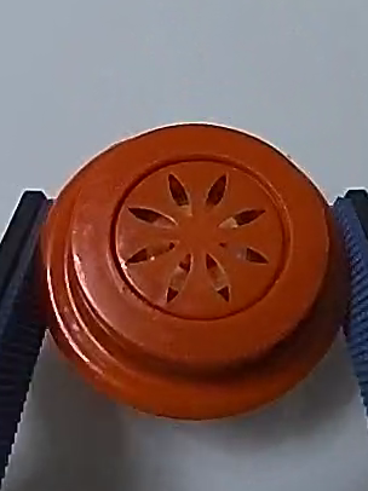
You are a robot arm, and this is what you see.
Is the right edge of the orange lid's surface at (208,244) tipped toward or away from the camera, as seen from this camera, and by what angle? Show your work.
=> Normal (right, down, forward): (0.06, -0.37, -0.93)
Result: 5 degrees away
